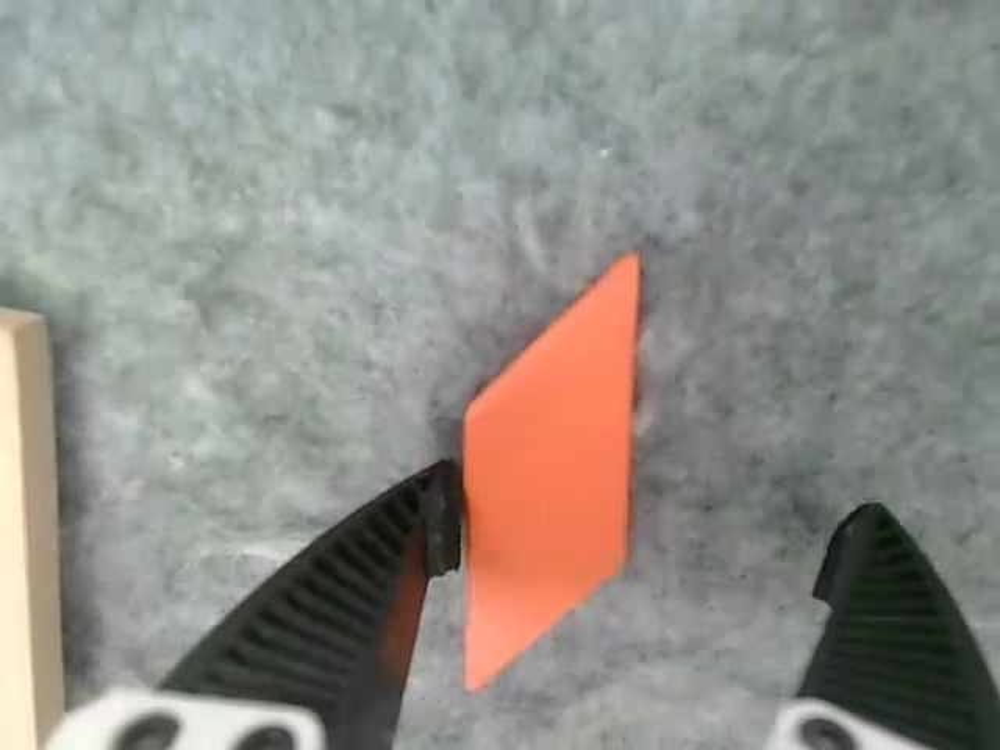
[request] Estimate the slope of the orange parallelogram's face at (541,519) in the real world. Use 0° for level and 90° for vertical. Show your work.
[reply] Normal (right, down, forward): [-0.06, 0.30, -0.95]
Up: [0.00, 0.27, -0.96]
Result: 4 degrees
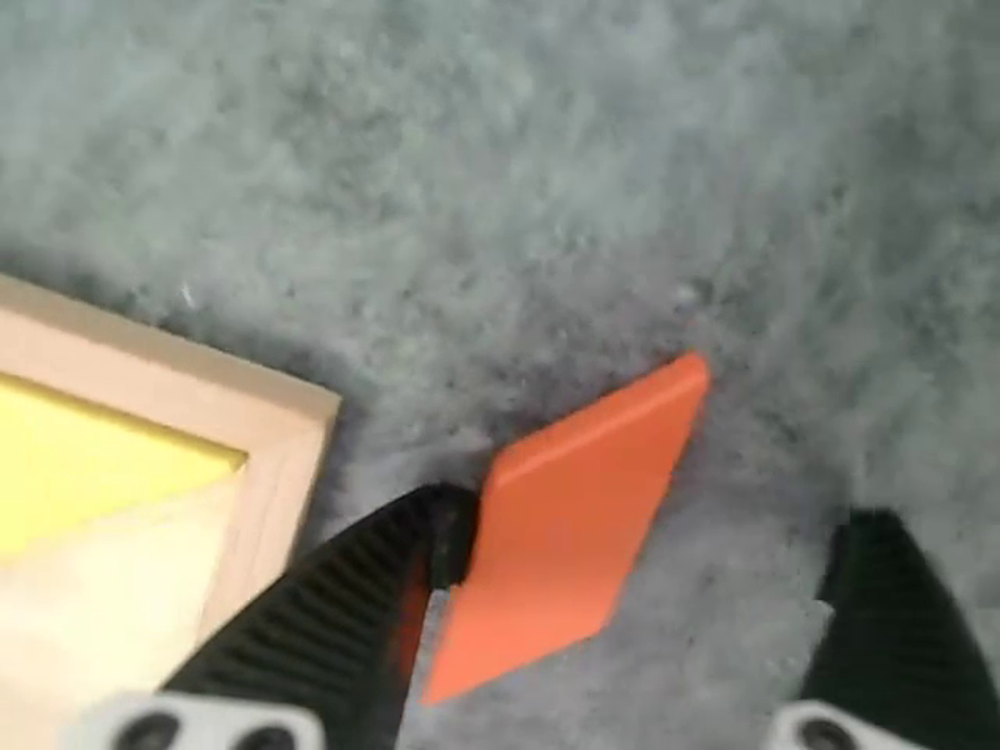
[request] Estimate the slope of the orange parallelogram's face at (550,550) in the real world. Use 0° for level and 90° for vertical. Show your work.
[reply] Normal (right, down, forward): [-0.01, 0.47, -0.88]
Up: [-0.03, 0.41, -0.91]
Result: 4 degrees
